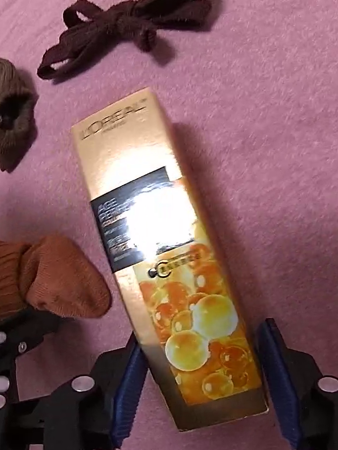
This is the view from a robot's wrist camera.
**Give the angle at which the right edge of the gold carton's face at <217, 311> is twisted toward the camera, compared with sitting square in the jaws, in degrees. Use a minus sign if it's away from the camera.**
5

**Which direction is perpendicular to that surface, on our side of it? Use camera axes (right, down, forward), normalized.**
x=-0.19, y=-0.09, z=-0.98

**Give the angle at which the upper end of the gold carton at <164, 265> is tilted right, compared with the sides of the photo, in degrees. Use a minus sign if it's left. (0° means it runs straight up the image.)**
-20

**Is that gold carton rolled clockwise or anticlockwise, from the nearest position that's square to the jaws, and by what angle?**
Anticlockwise by 21 deg

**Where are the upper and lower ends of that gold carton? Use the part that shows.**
<110, 99> and <228, 427>

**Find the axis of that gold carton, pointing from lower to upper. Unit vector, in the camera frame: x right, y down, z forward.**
x=-0.33, y=-0.93, z=0.15

